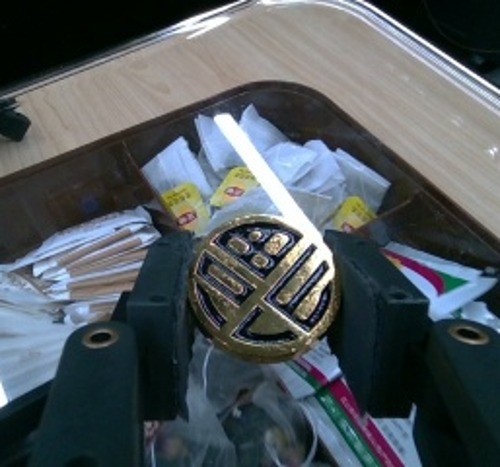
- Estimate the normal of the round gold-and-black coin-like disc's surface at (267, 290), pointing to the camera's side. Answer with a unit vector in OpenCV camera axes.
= x=-0.05, y=-0.50, z=-0.86
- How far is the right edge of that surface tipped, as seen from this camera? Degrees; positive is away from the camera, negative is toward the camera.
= -1
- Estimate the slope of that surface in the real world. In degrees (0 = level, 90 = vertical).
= 7 degrees.
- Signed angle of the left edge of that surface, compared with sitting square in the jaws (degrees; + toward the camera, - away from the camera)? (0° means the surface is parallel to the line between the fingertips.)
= -7
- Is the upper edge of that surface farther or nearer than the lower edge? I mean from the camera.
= Farther.
